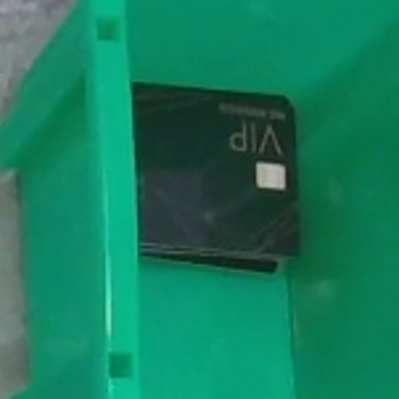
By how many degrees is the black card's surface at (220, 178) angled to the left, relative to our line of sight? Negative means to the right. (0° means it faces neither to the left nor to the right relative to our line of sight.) -32
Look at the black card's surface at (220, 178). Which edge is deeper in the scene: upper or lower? the upper edge
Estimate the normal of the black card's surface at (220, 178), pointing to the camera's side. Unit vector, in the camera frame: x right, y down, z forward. (0.49, -0.32, -0.81)
